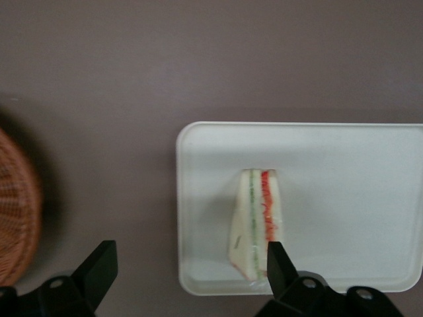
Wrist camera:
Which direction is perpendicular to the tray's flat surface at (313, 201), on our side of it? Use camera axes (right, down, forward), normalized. (0.03, 0.16, -0.99)
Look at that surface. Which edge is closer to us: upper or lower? the upper edge
